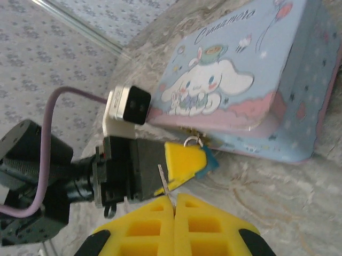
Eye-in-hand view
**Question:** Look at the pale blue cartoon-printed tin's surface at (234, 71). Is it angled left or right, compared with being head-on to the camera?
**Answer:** left

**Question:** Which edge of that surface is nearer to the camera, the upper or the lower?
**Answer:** the lower edge

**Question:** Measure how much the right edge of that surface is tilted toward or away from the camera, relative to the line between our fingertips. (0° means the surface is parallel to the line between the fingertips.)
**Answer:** toward the camera by 52 degrees

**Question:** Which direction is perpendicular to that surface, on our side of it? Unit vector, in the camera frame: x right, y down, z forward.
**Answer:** [-0.80, -0.37, -0.47]

